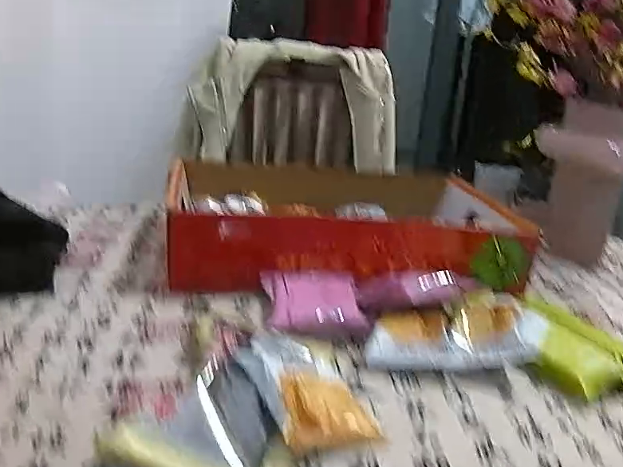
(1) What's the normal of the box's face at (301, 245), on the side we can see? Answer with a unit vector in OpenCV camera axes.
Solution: [0.16, 0.32, -0.93]
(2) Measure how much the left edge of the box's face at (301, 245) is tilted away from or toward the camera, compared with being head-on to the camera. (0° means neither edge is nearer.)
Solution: 9° toward the camera
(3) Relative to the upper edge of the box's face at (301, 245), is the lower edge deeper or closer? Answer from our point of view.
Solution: Deeper
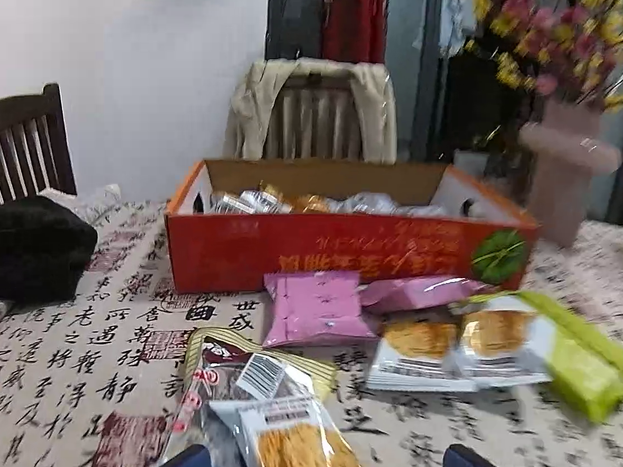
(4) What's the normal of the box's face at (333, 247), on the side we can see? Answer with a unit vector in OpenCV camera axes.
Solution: [0.11, 0.39, -0.91]
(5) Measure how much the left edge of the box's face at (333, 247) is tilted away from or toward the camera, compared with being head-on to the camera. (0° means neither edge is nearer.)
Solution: 10° toward the camera
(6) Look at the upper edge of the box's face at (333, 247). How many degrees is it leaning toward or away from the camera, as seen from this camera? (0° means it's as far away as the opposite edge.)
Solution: 26° toward the camera
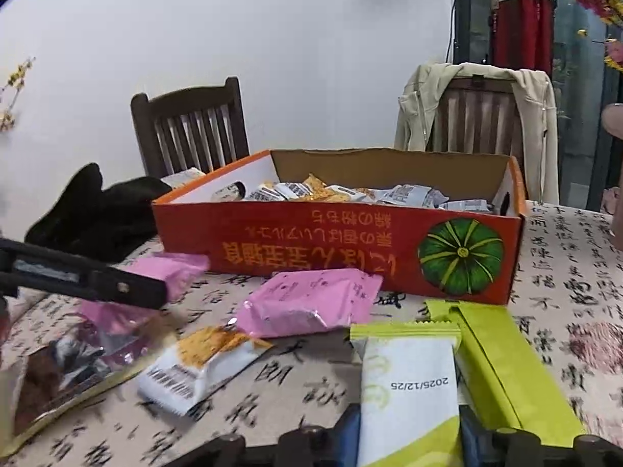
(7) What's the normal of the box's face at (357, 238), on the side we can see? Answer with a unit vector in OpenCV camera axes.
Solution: [-0.42, 0.41, -0.81]
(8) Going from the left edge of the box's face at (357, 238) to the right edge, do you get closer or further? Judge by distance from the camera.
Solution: Closer
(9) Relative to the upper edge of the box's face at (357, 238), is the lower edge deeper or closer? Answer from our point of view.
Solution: Deeper
